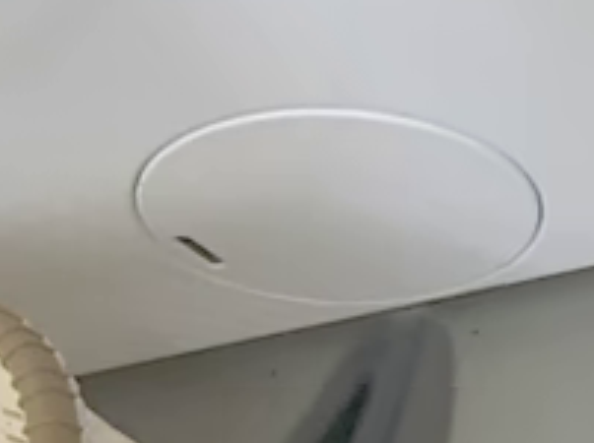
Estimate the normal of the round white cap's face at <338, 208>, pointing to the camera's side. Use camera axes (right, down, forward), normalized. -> (-0.06, 0.88, -0.46)
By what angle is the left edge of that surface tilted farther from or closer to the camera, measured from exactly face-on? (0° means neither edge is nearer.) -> farther from the camera by 6°
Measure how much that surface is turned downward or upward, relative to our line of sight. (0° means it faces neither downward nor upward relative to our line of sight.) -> downward by 62°
